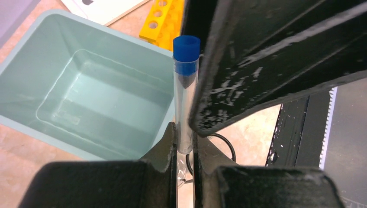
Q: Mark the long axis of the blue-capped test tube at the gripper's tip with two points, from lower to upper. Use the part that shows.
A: 181,154 and 187,35
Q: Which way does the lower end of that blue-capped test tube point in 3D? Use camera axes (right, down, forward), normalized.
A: x=-0.04, y=0.77, z=0.64
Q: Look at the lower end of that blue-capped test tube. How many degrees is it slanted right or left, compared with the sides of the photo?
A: 3 degrees left.
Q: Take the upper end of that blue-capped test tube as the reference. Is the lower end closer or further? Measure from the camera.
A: Further.
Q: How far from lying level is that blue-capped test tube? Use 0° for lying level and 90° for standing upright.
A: 56 degrees.
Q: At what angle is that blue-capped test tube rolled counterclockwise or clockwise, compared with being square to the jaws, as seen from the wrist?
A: 3 degrees clockwise.
